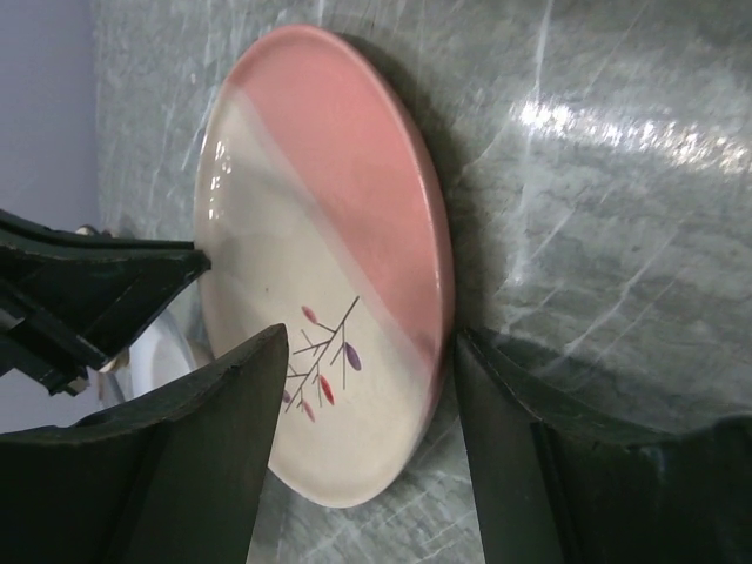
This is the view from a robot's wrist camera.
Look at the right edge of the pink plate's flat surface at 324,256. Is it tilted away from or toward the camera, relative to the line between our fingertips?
toward
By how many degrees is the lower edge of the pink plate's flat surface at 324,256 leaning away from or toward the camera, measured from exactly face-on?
8 degrees away
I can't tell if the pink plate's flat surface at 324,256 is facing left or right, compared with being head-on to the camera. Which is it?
left
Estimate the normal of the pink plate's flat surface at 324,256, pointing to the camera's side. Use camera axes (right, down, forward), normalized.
[-0.77, 0.11, -0.63]
